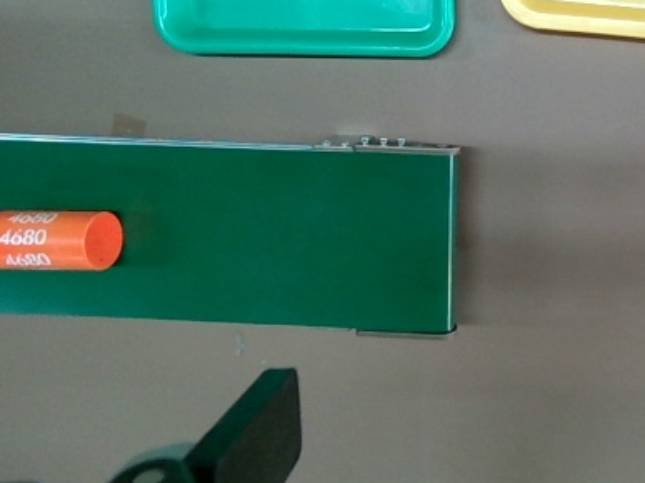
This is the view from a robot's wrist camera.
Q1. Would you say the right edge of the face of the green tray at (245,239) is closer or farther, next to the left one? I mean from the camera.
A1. closer

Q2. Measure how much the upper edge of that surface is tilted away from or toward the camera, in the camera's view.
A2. 18 degrees toward

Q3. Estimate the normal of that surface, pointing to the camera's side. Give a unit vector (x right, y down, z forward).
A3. [-0.32, 0.28, -0.90]

